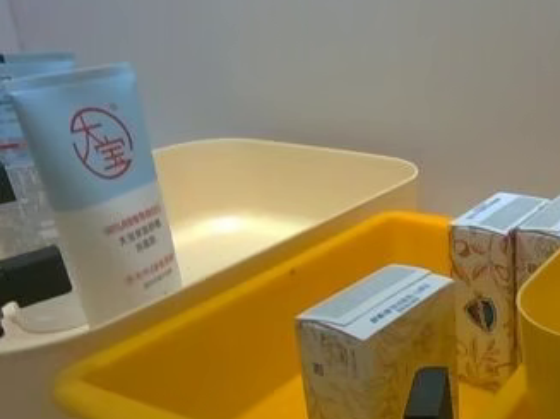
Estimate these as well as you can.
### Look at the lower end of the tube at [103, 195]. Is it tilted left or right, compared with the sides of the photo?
Right.

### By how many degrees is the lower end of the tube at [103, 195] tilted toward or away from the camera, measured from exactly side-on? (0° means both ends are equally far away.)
Away from the camera by 4 degrees.

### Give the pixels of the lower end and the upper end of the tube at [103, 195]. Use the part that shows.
[136, 315] and [68, 66]

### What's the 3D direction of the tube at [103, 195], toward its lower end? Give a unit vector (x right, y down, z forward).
(0.18, 0.98, 0.13)

